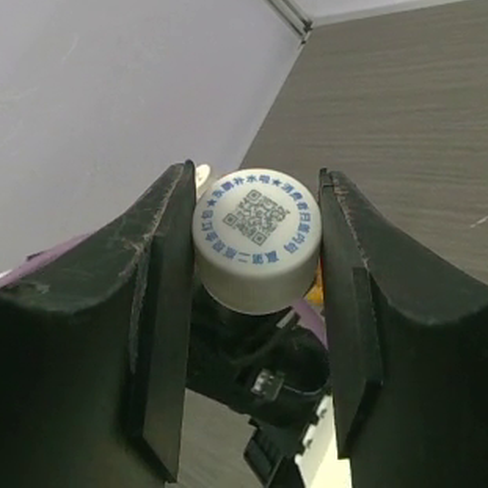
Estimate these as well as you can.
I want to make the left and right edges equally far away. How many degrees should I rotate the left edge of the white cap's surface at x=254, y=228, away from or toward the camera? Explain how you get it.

Normal (right, down, forward): (0.00, -0.55, -0.83)
Result: Turn it 1° away from the camera

